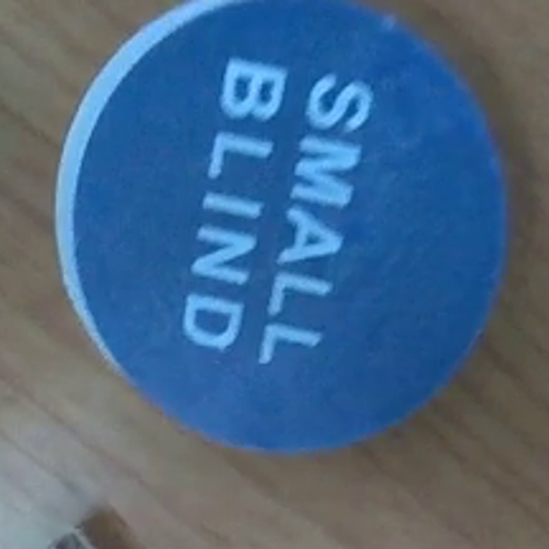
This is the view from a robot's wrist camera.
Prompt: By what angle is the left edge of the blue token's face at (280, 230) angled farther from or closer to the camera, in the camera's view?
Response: farther by 5°

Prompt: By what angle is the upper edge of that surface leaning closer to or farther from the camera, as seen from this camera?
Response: farther by 5°

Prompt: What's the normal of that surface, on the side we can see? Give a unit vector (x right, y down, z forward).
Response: x=-0.10, y=-0.04, z=-0.99

